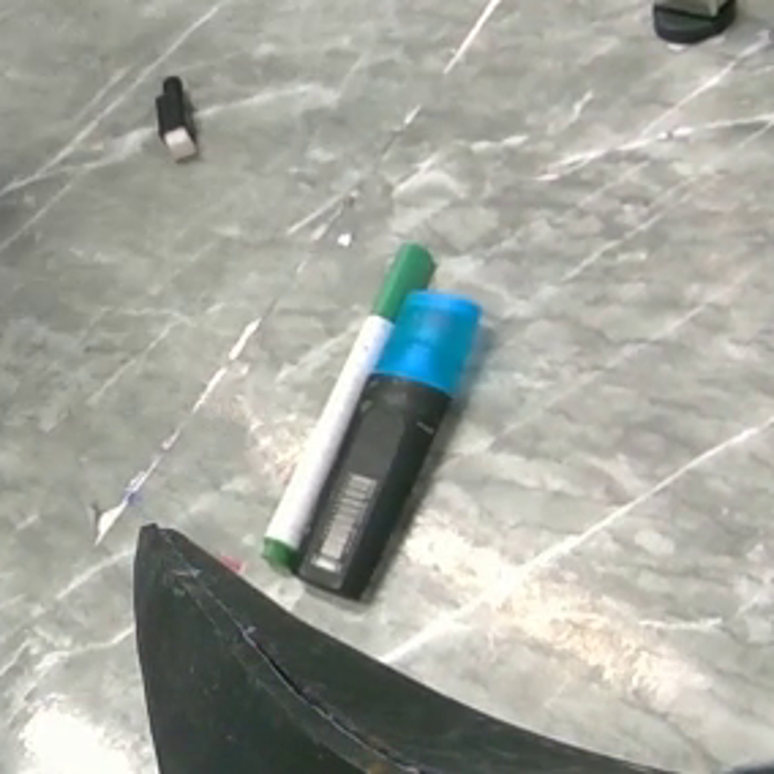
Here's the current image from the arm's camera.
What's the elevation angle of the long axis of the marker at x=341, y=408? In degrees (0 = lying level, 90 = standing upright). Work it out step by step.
Ends: lower x=270, y=564; upper x=414, y=245
Axis, upper to lower (right, down, forward): (-0.36, 0.88, -0.32)
Up: (-0.25, -0.43, -0.87)
Result: 1 deg

